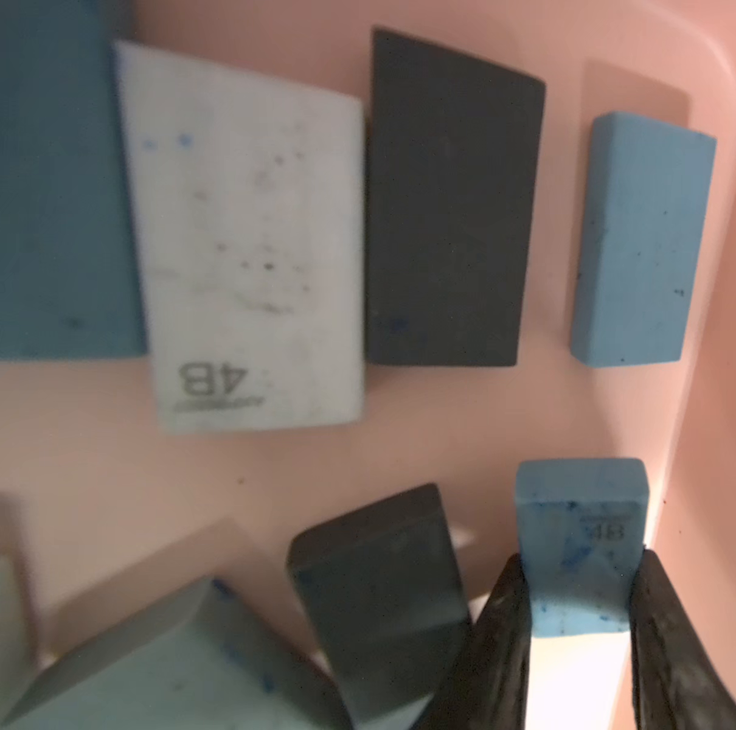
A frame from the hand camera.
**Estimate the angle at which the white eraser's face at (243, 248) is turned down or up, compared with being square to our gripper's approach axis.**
up by 7°

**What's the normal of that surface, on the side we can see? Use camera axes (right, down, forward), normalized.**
x=-0.02, y=0.33, z=-0.94

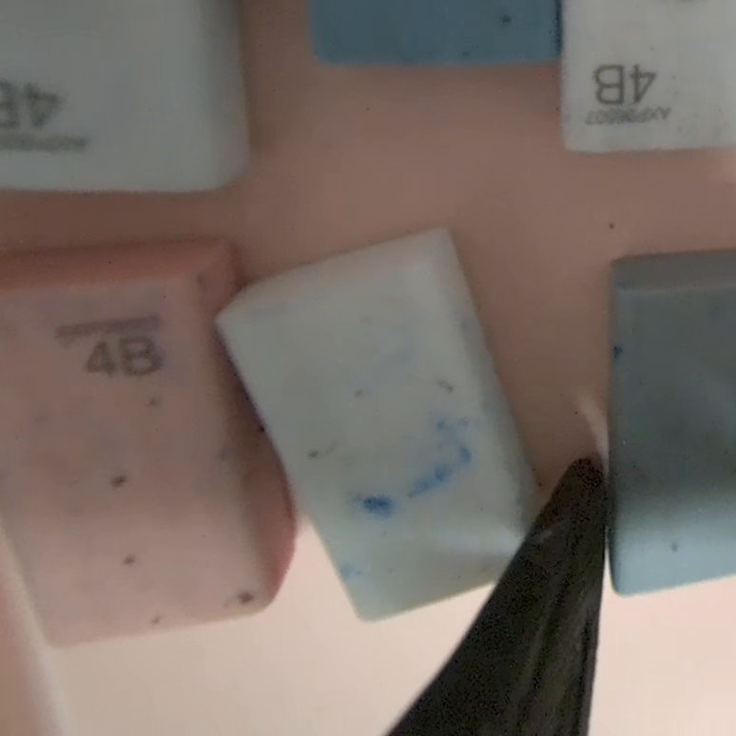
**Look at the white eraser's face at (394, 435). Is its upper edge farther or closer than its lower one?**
closer

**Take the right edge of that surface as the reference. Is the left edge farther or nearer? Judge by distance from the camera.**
farther

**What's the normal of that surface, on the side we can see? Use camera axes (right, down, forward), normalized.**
x=-0.24, y=0.49, z=-0.83

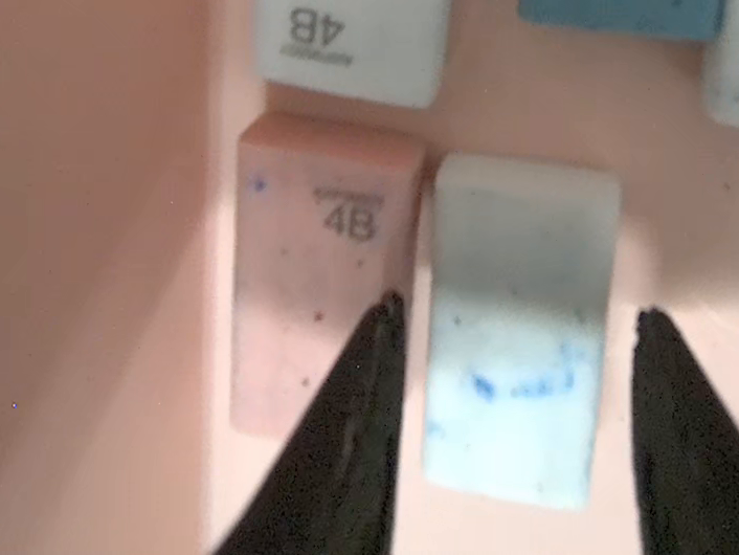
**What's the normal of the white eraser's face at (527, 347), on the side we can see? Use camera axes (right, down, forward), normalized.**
x=-0.23, y=0.56, z=-0.80

